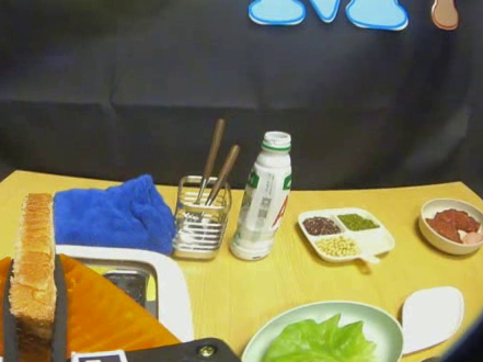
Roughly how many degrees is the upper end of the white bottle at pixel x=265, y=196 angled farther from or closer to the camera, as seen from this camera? closer to the camera by 22°
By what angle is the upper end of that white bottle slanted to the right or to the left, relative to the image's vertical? to the right by 14°
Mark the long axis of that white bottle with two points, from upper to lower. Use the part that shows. x=278, y=131 and x=245, y=260
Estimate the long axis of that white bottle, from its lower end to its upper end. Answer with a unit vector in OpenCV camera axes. x=0.15, y=-0.93, z=-0.33
